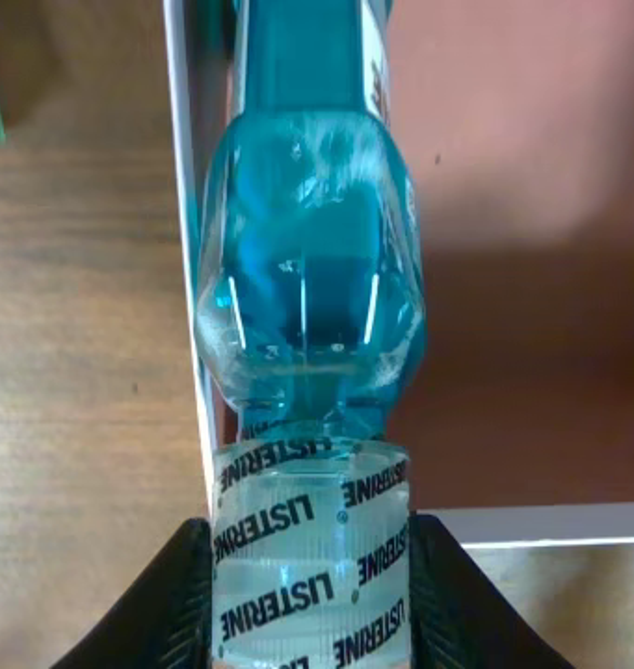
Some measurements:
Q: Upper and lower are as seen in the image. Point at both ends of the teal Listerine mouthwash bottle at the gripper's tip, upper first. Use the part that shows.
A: (312, 0) and (310, 668)
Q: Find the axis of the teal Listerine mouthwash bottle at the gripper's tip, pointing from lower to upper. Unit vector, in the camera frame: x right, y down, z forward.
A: x=0.00, y=-0.99, z=0.14
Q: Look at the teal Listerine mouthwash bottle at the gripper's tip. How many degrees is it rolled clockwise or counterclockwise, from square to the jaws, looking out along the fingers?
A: 1 deg CCW
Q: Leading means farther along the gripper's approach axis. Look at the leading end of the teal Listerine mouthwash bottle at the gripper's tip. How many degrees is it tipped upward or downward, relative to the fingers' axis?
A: 56 deg up
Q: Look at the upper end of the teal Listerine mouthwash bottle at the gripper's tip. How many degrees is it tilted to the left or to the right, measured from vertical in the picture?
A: 0 deg
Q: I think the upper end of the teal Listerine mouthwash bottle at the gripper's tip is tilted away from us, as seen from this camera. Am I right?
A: yes
